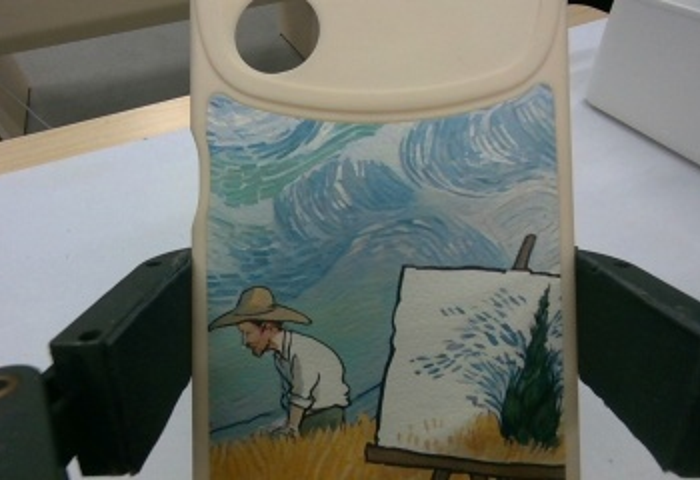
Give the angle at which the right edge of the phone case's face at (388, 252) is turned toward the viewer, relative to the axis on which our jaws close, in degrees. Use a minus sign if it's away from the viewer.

-1

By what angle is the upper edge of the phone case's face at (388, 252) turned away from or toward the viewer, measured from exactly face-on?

0°

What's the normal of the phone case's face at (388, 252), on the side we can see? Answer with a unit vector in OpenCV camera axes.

x=0.03, y=-0.02, z=-1.00

